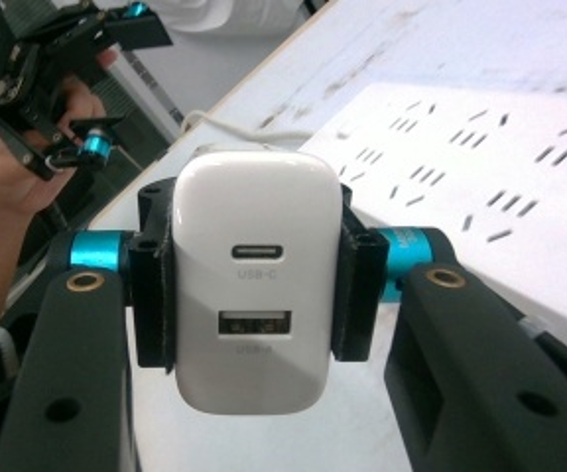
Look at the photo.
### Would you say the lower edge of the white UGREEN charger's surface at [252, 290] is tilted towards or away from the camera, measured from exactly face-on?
away from the camera

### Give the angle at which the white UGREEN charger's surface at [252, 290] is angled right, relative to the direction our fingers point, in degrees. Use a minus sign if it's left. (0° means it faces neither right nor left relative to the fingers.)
-3

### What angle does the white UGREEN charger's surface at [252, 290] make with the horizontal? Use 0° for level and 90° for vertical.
67°

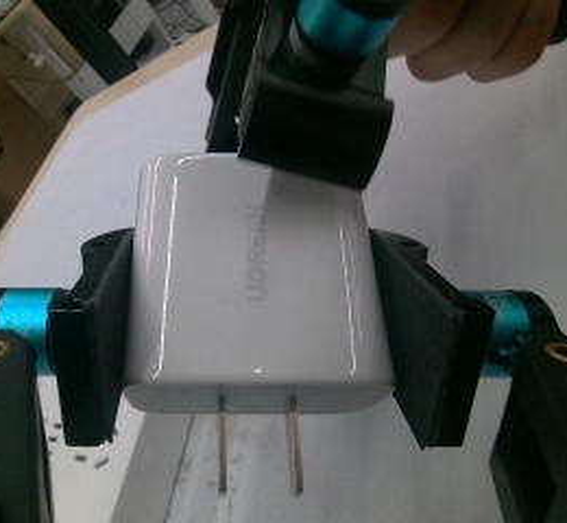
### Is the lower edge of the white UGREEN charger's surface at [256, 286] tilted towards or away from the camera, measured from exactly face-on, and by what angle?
towards the camera by 24°

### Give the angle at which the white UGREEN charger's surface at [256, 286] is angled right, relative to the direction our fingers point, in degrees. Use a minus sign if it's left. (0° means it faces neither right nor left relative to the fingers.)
-2

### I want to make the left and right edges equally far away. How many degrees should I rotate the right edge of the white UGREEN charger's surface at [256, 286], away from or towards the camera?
turn it towards the camera by 4°

